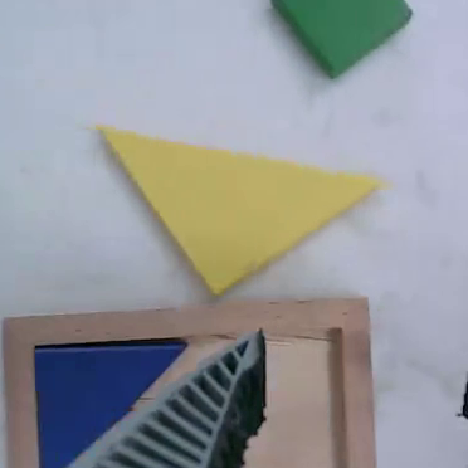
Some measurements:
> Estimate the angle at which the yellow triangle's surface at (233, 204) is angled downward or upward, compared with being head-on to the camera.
Upward by 4 deg
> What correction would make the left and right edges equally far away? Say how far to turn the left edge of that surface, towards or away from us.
Turn it towards us by 3 deg
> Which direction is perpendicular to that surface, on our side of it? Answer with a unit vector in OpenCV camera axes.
[-0.05, -0.02, -1.00]
